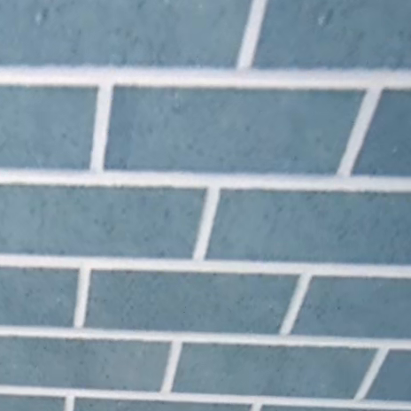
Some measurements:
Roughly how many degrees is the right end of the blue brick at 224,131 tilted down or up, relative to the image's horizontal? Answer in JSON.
{"direction": "none", "degrees": 0}
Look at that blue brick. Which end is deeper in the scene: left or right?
right
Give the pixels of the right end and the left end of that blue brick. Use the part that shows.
352,132 and 108,130
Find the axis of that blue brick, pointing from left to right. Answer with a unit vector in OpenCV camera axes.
(0.97, 0.09, 0.24)
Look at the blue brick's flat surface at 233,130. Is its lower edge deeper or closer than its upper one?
deeper
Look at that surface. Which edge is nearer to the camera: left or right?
left
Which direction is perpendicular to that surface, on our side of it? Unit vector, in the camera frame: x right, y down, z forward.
(0.20, 0.34, -0.92)
